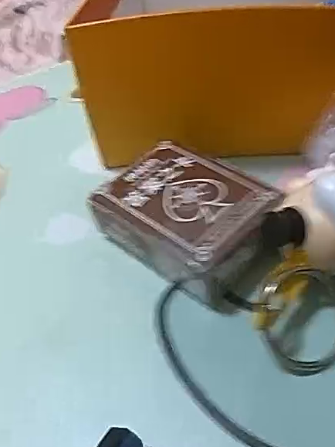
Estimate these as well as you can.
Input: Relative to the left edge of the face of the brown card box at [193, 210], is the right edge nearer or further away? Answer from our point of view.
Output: nearer
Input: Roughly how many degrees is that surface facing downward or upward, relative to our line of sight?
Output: up by 44 deg
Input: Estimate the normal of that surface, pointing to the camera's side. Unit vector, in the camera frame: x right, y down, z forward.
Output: (-0.18, -0.67, -0.72)
